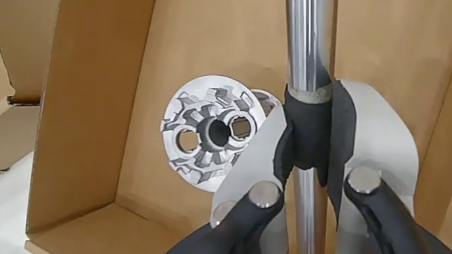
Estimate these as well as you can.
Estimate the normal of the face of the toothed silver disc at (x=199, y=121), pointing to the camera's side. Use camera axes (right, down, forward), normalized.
(-0.31, 0.17, -0.93)
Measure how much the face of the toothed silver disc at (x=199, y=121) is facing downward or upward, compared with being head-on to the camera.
10 degrees down
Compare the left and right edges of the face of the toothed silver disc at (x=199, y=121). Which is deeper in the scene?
Left
